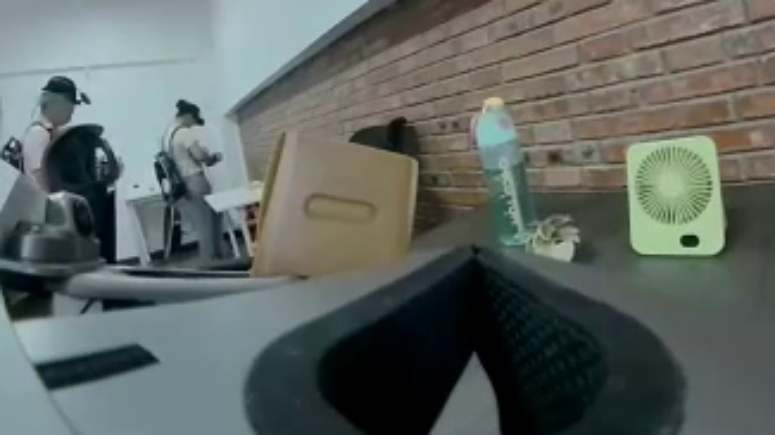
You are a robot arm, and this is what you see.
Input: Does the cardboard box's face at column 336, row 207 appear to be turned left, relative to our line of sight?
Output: No.
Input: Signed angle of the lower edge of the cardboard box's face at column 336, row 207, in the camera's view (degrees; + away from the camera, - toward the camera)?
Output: 6
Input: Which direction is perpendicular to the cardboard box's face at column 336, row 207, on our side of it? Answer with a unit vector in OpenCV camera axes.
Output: [0.28, 0.12, -0.95]
